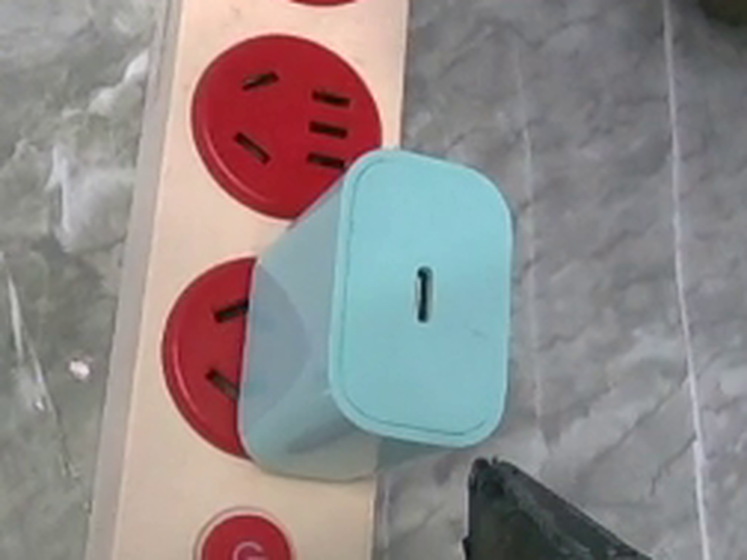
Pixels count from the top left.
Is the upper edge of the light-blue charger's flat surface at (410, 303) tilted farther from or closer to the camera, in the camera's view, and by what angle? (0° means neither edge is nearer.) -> 16 deg farther from the camera
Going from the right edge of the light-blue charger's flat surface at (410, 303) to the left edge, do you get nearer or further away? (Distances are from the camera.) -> nearer
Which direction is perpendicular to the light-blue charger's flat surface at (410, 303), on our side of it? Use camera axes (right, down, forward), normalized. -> [0.25, -0.28, -0.93]
